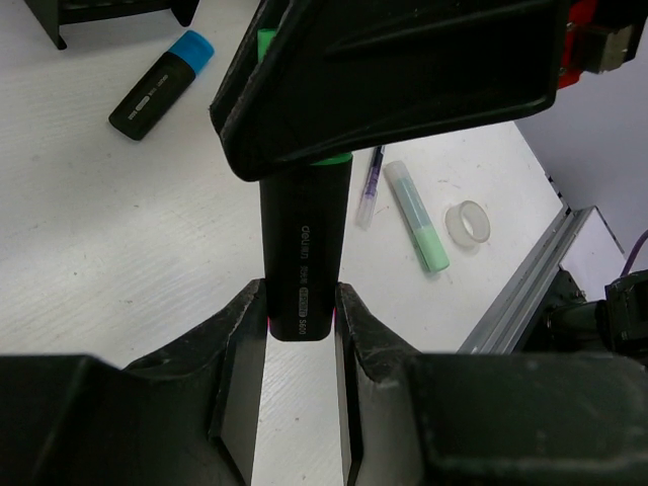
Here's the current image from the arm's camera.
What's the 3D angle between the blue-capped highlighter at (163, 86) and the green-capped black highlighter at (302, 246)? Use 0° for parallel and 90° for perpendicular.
59 deg

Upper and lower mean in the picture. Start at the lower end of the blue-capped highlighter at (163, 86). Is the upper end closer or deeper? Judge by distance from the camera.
deeper

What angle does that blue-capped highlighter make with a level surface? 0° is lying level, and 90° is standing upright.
4 deg

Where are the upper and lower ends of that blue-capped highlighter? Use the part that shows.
(205, 39) and (121, 132)

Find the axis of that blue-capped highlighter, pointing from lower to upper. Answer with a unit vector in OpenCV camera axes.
[0.37, -0.80, 0.47]

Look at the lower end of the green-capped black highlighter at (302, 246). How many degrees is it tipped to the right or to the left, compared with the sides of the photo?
to the left by 2 deg

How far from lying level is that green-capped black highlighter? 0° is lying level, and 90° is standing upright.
41 deg

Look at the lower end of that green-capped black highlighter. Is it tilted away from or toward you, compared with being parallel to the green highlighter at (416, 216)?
away from me

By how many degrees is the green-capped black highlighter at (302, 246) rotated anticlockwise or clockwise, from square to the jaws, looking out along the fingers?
clockwise by 3 deg

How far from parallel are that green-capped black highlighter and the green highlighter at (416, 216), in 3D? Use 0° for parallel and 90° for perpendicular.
43 deg

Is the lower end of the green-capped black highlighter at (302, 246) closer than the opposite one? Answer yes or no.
no

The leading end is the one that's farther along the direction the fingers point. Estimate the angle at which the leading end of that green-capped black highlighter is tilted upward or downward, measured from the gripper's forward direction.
upward by 67 deg

